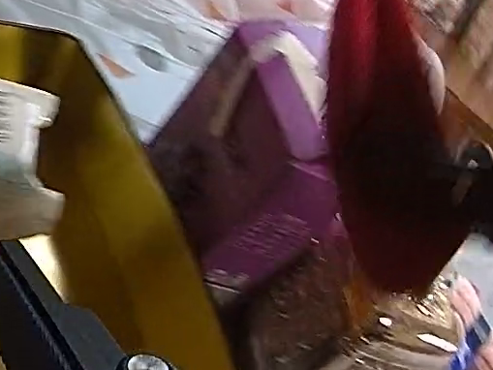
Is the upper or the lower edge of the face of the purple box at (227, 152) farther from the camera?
upper

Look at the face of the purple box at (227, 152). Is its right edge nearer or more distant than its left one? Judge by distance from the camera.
nearer

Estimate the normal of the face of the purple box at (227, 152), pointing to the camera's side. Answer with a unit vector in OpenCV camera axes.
x=-0.70, y=-0.25, z=-0.67

